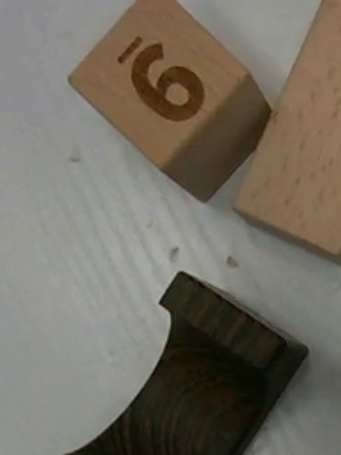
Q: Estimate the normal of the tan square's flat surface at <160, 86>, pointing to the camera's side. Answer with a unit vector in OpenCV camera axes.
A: [-0.35, -0.20, -0.92]
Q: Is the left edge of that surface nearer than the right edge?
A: No
